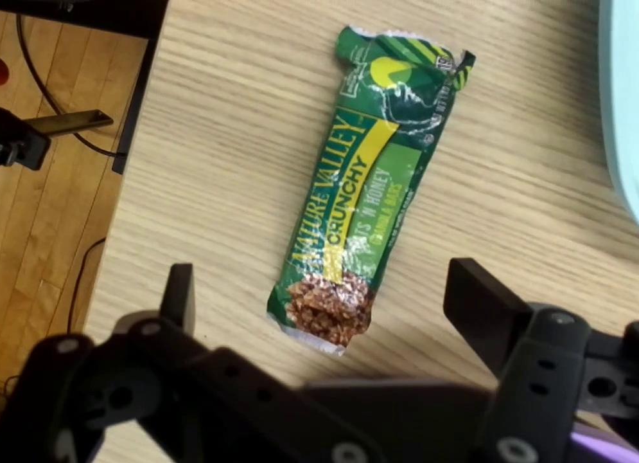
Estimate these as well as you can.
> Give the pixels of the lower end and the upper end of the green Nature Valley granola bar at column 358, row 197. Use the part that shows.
column 308, row 344 and column 412, row 35
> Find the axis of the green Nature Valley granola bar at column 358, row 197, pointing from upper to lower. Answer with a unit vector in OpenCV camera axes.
(-0.28, 0.91, 0.30)
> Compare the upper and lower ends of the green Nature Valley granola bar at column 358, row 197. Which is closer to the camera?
Upper.
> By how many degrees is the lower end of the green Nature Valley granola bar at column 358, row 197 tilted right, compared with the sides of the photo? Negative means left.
-19
